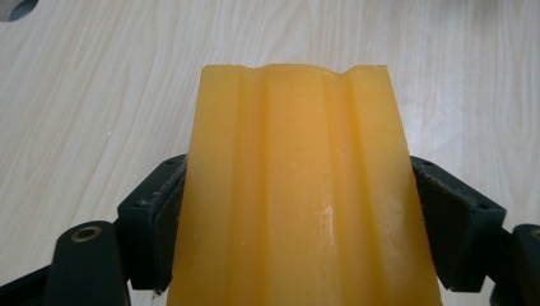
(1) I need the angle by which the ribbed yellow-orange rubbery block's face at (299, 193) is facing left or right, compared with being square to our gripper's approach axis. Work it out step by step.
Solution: Normal (right, down, forward): (-0.01, -0.36, -0.93)
Fingers: (0.00, -0.30, 0.95)
Result: left by 1°
